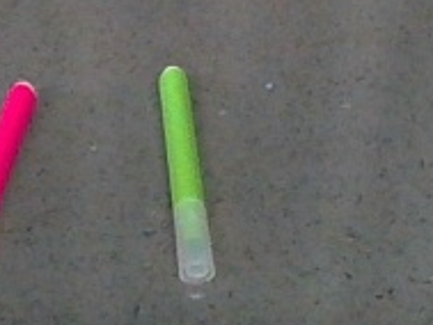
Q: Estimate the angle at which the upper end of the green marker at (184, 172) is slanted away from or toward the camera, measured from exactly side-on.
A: 44° away
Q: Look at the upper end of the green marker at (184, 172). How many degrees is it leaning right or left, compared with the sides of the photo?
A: 7° left
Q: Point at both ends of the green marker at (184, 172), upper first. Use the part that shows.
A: (171, 67) and (198, 283)
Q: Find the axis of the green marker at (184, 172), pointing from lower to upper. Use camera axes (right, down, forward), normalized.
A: x=-0.11, y=-0.71, z=0.69
